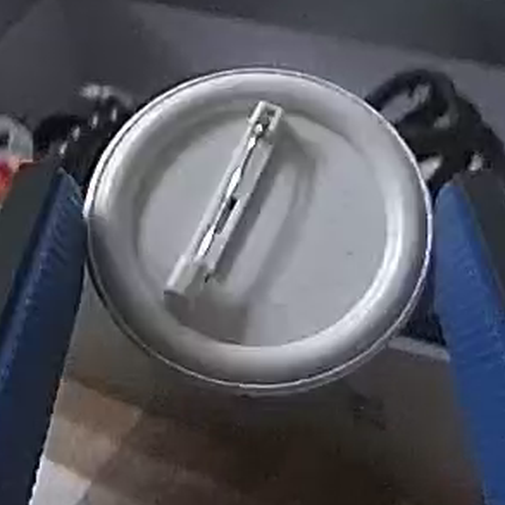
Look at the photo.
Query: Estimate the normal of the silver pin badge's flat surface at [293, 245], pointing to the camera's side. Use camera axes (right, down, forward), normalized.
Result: (-0.01, -0.27, -0.96)
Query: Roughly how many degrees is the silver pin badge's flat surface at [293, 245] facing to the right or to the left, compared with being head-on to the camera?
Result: right by 2 degrees
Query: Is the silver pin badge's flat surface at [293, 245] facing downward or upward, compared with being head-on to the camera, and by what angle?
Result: up by 16 degrees
